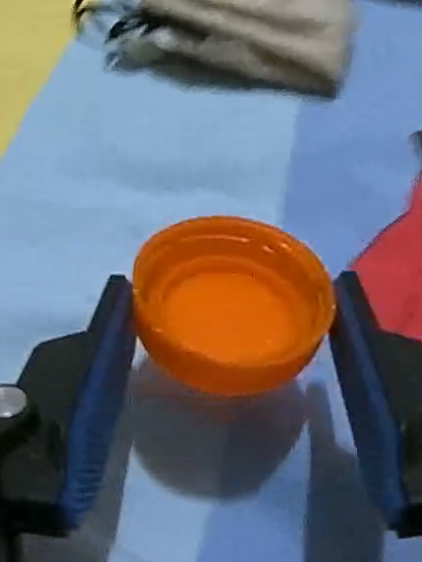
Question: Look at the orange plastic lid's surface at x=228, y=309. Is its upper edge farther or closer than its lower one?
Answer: farther

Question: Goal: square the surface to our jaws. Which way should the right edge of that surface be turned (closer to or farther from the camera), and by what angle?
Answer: turn it closer to the camera by 1 deg

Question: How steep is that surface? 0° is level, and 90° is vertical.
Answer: 12 deg

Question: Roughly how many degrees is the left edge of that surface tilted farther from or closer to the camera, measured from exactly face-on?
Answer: closer to the camera by 2 deg

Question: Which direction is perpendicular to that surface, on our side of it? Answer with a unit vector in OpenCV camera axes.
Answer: x=0.01, y=-0.68, z=-0.73

